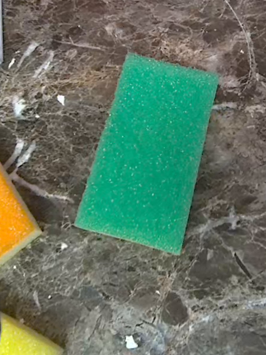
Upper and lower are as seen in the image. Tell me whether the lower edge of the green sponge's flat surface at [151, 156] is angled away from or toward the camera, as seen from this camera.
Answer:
Toward
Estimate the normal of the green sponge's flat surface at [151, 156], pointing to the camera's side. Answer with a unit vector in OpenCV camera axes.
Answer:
(-0.11, -0.21, -0.97)
